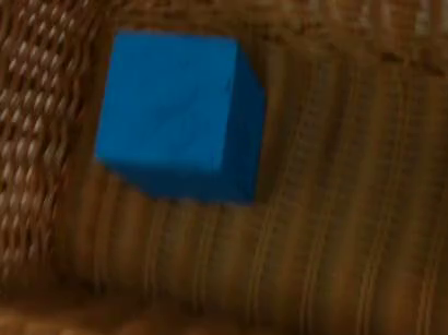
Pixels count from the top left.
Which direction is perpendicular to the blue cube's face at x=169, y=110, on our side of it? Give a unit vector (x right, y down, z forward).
x=-0.27, y=-0.31, z=-0.91
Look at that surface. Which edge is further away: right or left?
Left.
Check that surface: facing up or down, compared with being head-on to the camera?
Up.
